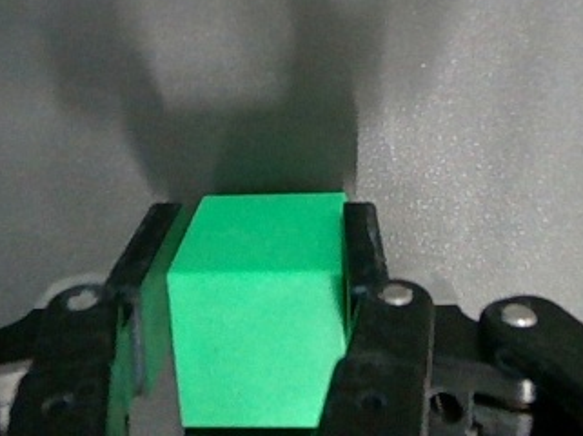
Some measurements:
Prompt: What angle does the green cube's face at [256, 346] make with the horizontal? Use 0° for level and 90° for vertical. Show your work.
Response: Normal (right, down, forward): [-0.06, 0.44, -0.89]
Up: [-0.04, 0.57, -0.82]
Result: 9°

